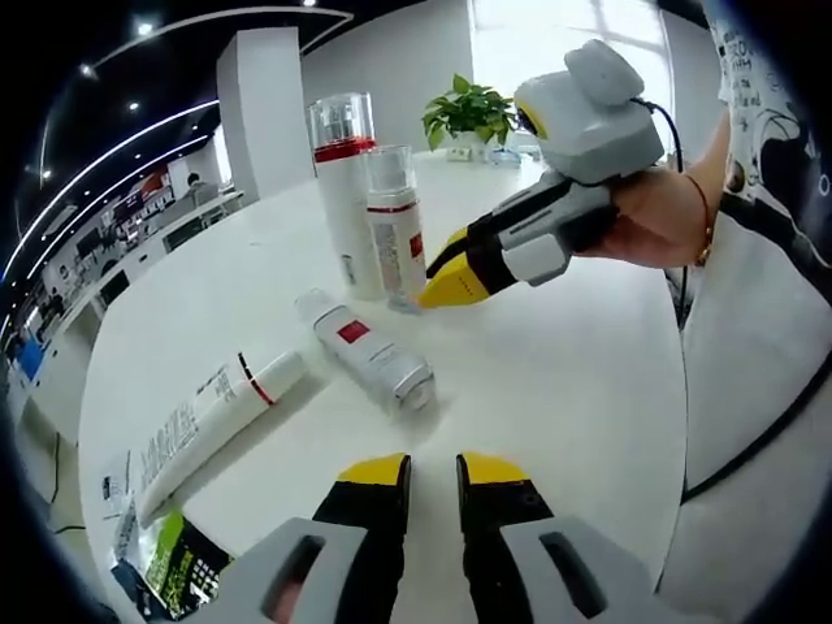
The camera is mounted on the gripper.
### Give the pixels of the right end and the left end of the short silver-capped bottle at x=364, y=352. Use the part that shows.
x=428, y=407 and x=302, y=294

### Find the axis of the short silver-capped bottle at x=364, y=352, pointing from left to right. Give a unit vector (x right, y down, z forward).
x=0.68, y=0.42, z=-0.60

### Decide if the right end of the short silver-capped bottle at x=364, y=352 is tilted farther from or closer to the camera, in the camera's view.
closer

